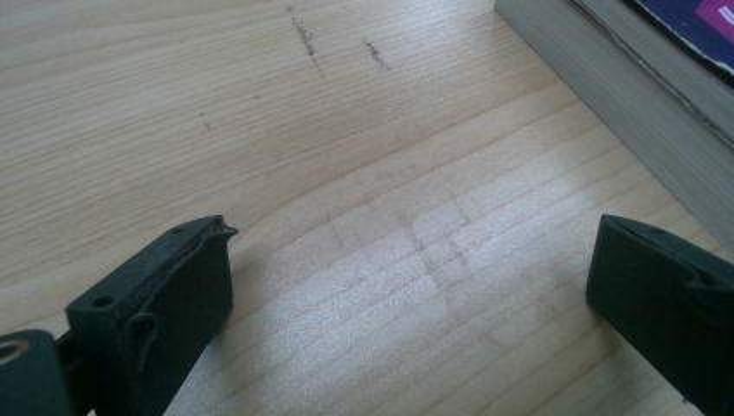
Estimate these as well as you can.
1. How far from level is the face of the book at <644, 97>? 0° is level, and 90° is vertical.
89 deg
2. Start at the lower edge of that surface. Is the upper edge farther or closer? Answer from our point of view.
closer
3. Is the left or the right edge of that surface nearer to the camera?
the right edge
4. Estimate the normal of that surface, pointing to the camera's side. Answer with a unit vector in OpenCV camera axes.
[-0.90, 0.40, -0.18]
